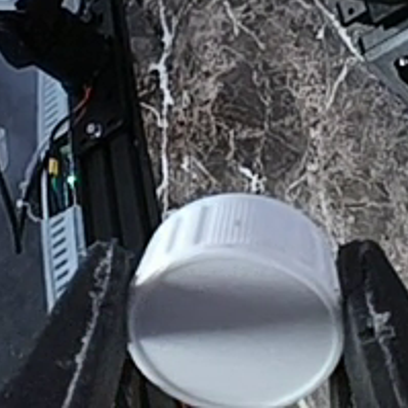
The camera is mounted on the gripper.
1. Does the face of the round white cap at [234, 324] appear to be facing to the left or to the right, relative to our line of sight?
to the left
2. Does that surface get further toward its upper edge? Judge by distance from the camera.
no
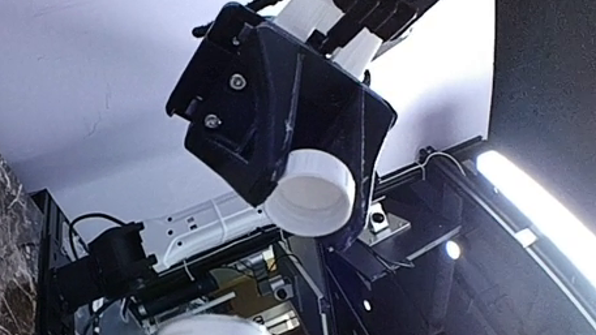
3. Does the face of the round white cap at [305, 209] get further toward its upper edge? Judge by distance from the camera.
no
